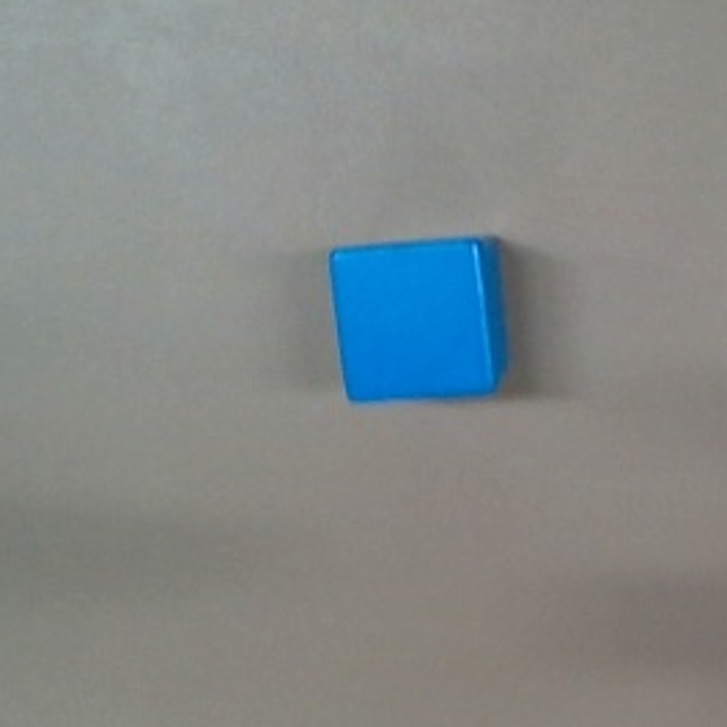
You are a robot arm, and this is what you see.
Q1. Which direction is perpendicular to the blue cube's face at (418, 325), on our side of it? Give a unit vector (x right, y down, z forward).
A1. (-0.19, 0.13, -0.97)

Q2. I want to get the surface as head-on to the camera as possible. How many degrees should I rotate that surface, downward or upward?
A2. Turn it 6 degrees upward.

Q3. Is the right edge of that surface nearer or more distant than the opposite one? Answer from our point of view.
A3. Nearer.

